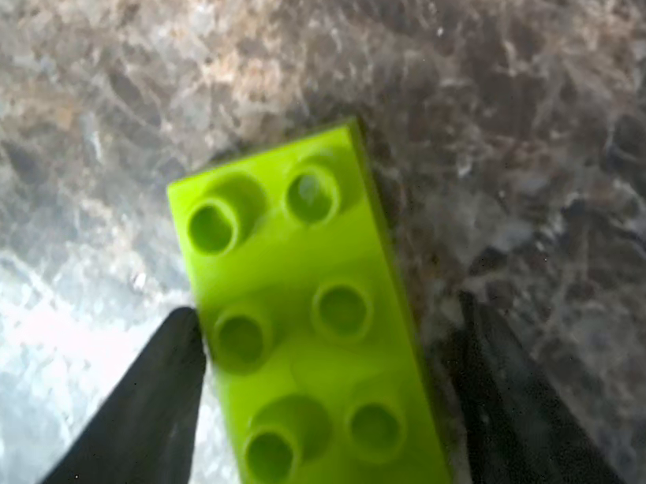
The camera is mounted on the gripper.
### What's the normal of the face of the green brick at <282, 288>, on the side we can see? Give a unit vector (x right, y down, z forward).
[-0.13, 0.28, -0.95]

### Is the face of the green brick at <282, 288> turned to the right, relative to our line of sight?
nope

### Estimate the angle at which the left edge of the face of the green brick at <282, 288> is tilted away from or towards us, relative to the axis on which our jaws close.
7 deg away

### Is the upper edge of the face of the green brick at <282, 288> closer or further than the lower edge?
closer

